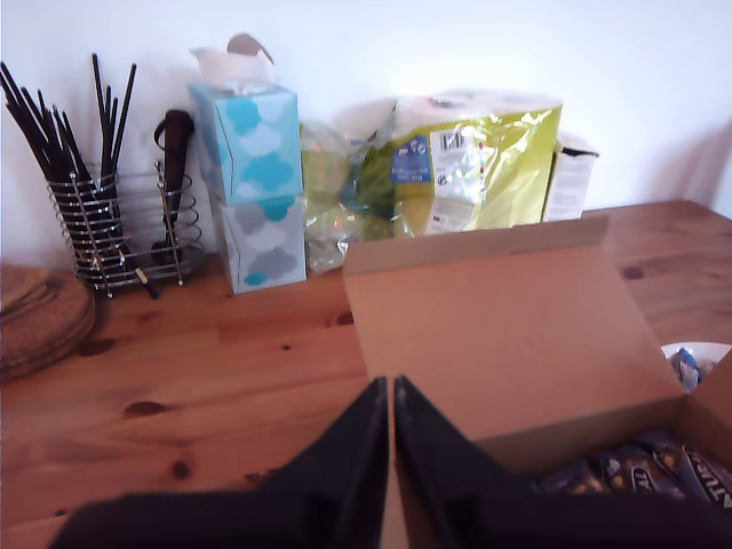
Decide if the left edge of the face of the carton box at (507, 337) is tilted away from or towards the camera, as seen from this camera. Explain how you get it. Normal (right, down, forward): [0.17, -0.52, -0.84]
Result: Towards
